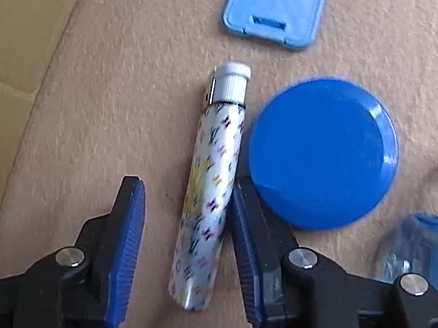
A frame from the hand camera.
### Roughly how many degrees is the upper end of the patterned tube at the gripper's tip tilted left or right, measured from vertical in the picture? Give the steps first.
Ends: upper x=230, y=61; lower x=185, y=309
Result: Right by 10°.

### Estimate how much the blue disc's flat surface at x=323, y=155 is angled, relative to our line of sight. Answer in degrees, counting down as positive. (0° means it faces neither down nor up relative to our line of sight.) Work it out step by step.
Normal (right, down, forward): (-0.21, -0.07, -0.98)
Result: -5

